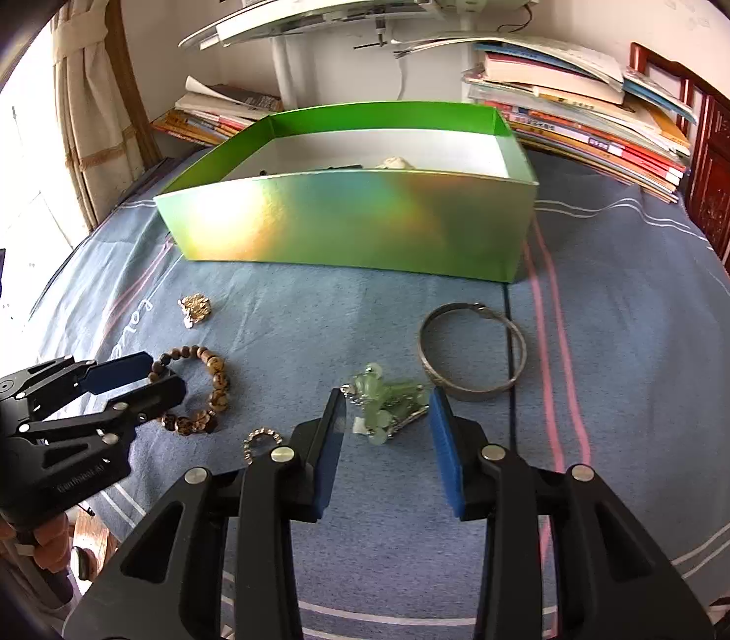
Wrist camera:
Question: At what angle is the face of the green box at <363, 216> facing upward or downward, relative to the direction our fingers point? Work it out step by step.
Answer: Normal (right, down, forward): (-0.24, 0.79, -0.56)
Fingers: (0.07, -0.26, 0.96)
Result: down by 39 degrees

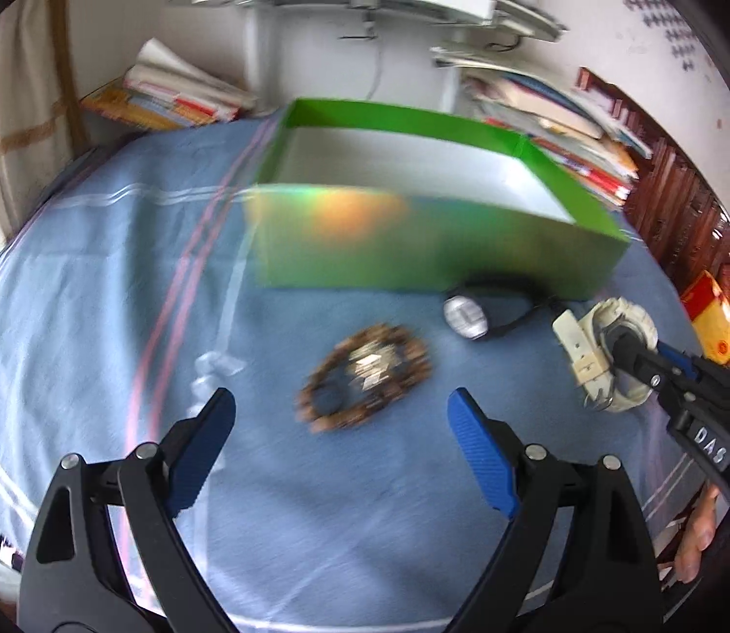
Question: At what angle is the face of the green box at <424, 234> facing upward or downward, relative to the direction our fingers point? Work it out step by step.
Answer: Normal (right, down, forward): (0.06, 0.82, -0.57)
Fingers: (-0.09, -0.29, 0.95)
Result: down by 38 degrees

